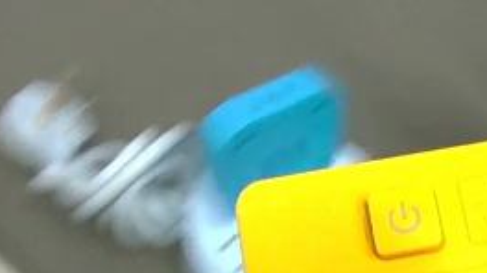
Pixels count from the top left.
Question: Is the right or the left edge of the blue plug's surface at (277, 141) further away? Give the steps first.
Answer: Normal (right, down, forward): (0.55, 0.55, -0.62)
Result: the right edge

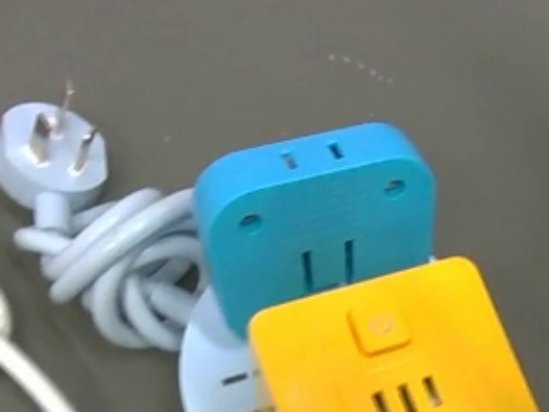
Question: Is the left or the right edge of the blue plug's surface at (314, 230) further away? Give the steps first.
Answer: Normal (right, down, forward): (0.29, 0.60, -0.74)
Result: the right edge

